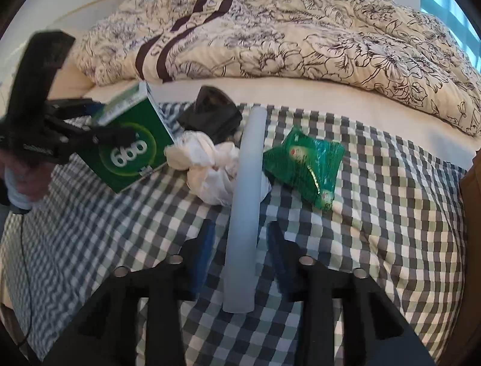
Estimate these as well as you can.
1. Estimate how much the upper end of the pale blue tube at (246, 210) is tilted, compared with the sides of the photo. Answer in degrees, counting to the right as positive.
6
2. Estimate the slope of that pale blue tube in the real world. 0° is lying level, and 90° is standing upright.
5 deg
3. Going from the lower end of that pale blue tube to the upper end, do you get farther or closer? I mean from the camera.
Farther
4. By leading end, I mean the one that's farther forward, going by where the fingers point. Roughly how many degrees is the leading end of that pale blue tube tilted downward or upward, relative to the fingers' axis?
45 deg upward
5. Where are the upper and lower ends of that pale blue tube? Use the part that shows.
(256, 105) and (234, 313)
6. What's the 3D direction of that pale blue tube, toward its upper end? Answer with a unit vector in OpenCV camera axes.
(0.11, -0.87, 0.48)
